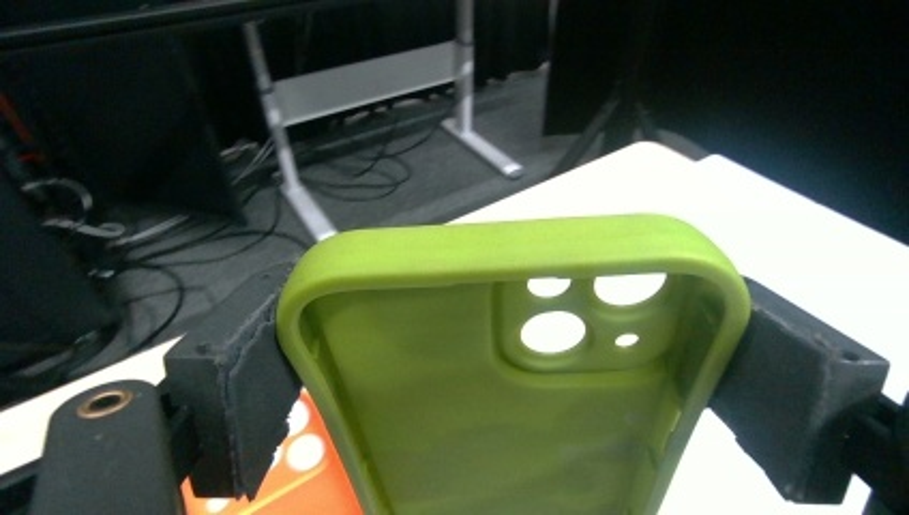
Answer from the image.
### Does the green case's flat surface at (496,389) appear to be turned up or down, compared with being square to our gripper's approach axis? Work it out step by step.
Normal (right, down, forward): x=0.01, y=0.56, z=-0.83
Fingers: x=0.00, y=-0.30, z=0.95
Result: Down.

